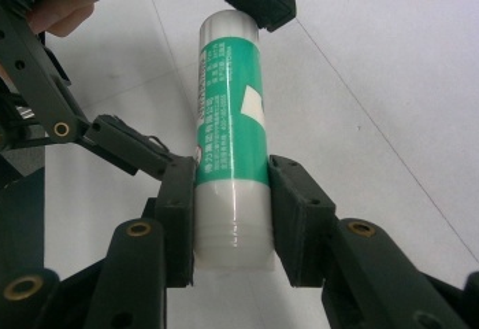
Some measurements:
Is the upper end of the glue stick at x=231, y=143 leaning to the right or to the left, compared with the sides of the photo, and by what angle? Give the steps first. Ends: upper x=226, y=11; lower x=236, y=268
Result: Left by 2 degrees
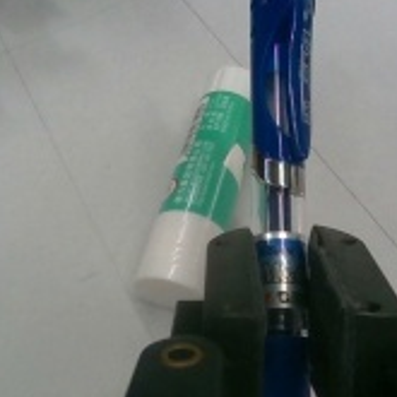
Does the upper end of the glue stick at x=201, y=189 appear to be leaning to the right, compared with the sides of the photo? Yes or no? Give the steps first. Ends: upper x=241, y=68; lower x=161, y=305
Result: Yes
